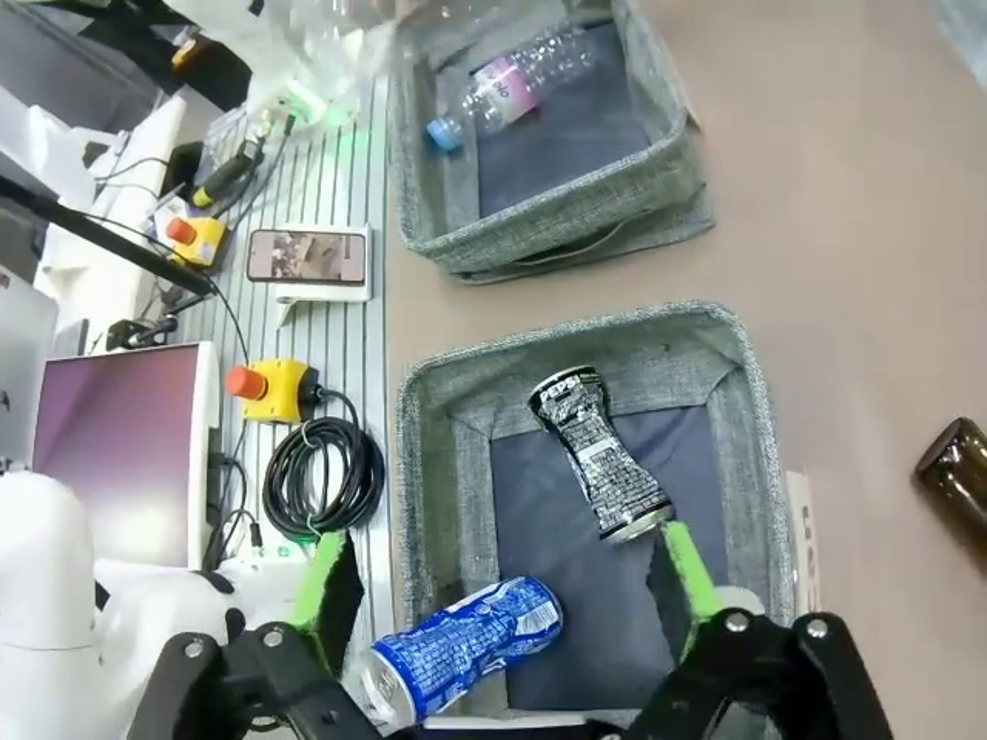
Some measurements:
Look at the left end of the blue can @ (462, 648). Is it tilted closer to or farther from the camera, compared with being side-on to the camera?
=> closer
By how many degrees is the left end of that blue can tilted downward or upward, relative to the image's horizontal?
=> 31 deg down
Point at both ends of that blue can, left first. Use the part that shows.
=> (370, 701) and (552, 592)
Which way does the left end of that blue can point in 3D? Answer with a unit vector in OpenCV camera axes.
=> [-0.71, 0.16, -0.69]
